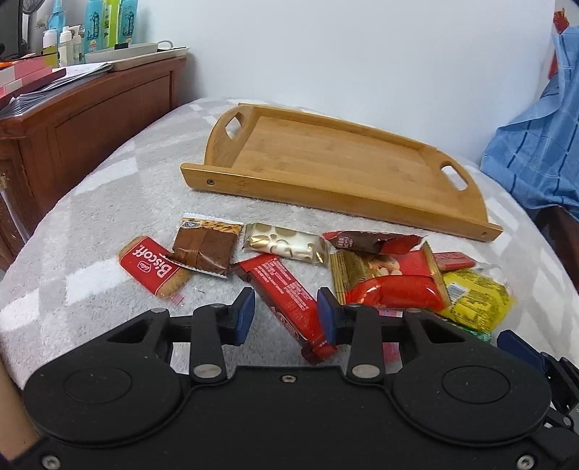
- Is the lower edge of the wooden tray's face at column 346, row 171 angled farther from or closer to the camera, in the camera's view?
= closer
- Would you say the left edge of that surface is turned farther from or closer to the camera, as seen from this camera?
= closer
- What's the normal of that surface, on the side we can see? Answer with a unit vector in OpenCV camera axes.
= (0.16, -0.74, -0.65)
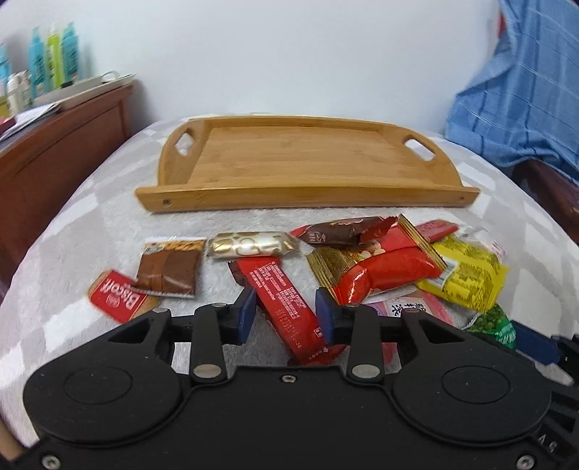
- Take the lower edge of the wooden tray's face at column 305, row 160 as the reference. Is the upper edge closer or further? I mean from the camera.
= further
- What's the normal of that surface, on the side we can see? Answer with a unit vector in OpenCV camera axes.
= (0.06, -0.78, -0.62)
